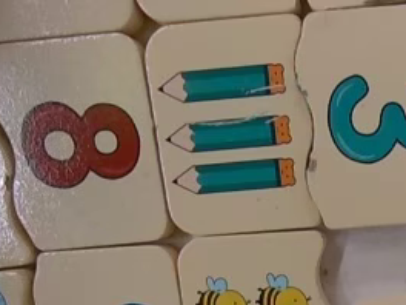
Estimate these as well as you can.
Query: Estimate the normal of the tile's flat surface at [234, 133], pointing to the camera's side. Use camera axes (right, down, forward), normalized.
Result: [-0.30, -0.05, -0.95]
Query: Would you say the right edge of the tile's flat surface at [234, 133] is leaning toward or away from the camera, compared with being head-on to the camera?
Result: Toward the camera
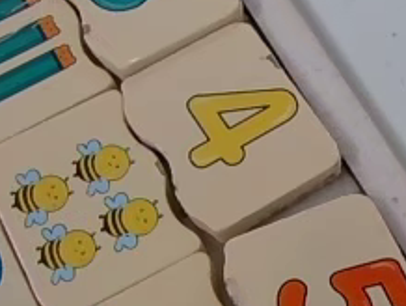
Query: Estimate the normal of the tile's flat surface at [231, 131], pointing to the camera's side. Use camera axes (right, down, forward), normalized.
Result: [-0.24, -0.53, -0.81]
